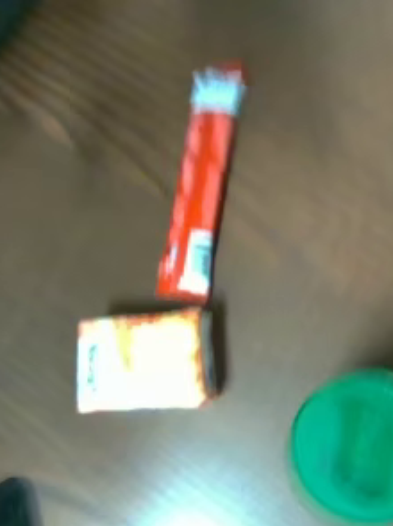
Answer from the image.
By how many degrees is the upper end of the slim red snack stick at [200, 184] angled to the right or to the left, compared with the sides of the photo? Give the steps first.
Ends: upper [224, 61]; lower [179, 299]
Result: Right by 11 degrees.
